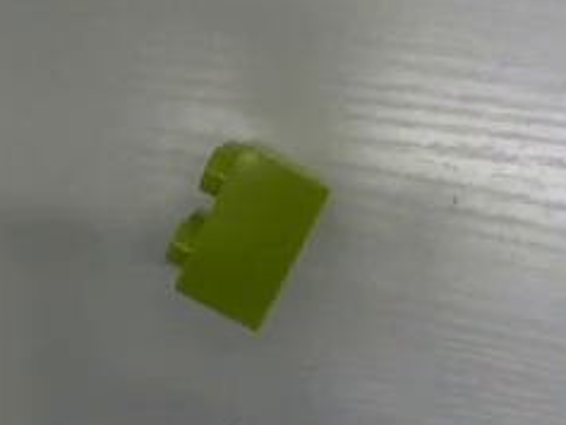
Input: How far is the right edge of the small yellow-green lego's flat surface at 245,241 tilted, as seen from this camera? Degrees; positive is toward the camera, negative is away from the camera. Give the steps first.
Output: Normal (right, down, forward): [0.08, 0.15, -0.99]
Result: -2
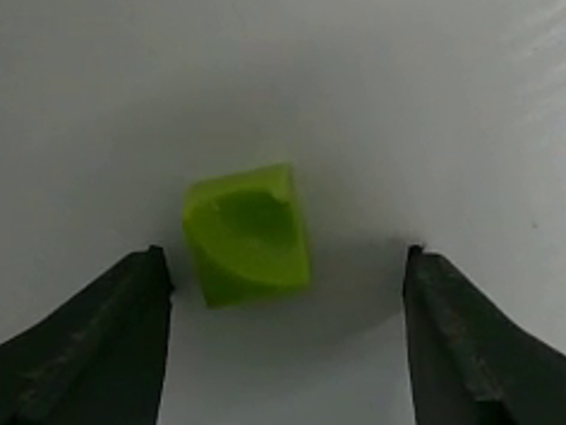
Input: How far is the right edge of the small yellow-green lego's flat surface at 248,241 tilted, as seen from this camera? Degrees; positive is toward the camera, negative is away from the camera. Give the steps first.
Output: Normal (right, down, forward): [0.06, 0.11, -0.99]
Result: -1
